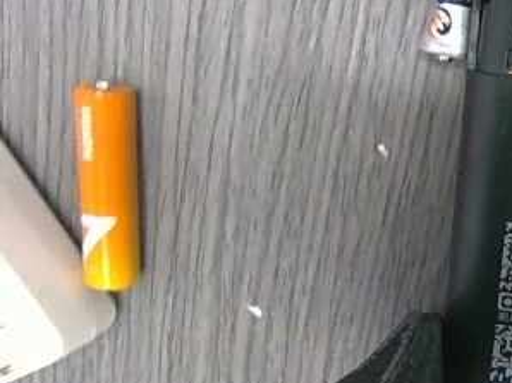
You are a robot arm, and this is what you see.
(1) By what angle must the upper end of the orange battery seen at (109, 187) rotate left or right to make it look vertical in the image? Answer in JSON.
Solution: {"turn": "right", "degrees": 2}
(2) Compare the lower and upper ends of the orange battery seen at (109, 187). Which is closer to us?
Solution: The upper end.
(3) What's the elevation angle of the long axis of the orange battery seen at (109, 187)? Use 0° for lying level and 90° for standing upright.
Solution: 3°.
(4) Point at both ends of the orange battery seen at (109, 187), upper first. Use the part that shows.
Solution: (105, 81) and (112, 291)
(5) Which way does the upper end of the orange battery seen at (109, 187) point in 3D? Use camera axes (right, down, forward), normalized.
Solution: (0.04, -0.97, -0.23)
